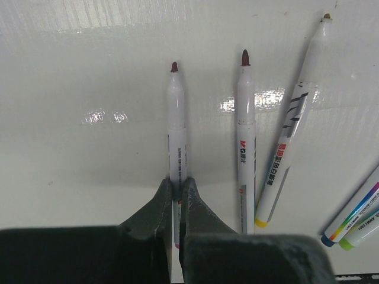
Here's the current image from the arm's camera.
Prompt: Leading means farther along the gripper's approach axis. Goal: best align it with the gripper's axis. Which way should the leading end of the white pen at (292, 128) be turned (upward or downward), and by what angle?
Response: Turn it 72 degrees downward

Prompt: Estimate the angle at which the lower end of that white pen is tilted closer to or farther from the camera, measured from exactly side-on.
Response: 25 degrees farther from the camera

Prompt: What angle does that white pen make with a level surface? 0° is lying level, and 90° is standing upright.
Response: 3 degrees

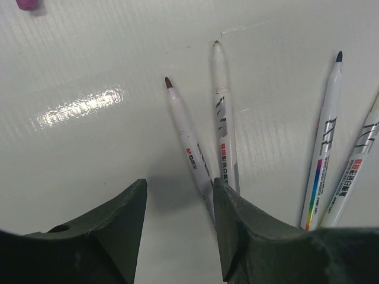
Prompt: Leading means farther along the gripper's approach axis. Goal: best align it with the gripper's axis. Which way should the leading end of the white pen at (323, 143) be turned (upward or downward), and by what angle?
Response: Turn it 55 degrees downward

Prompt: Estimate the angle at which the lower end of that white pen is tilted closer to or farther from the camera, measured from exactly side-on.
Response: 10 degrees farther from the camera

